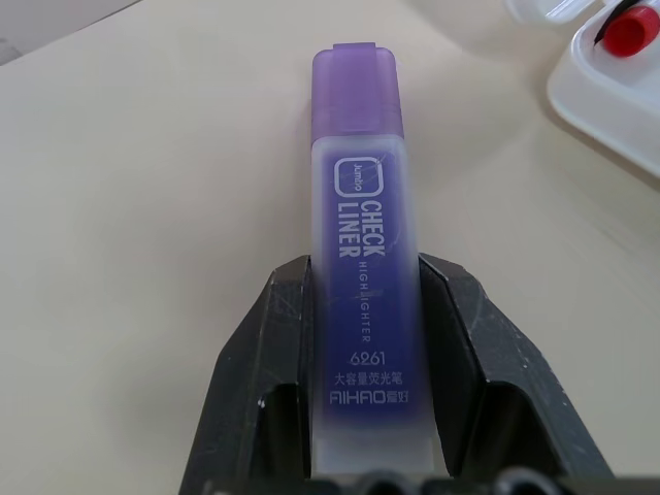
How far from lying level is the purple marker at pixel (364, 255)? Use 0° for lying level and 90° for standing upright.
1 degree.
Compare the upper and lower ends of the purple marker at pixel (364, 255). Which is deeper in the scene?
Upper.
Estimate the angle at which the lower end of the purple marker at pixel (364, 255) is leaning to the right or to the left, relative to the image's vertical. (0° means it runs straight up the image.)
Right by 2 degrees.
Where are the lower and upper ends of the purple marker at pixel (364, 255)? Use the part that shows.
(371, 472) and (357, 42)
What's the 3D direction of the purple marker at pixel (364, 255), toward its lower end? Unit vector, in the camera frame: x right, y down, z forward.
(0.00, 0.91, -0.41)
